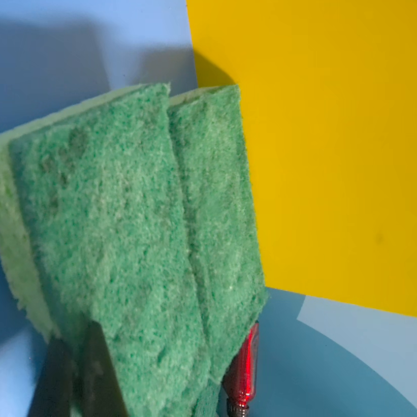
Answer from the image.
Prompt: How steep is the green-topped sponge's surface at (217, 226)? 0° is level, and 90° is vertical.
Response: 1 degree

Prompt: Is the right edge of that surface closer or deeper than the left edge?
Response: Deeper

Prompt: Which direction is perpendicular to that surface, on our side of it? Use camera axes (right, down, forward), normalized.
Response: [0.92, 0.04, -0.40]

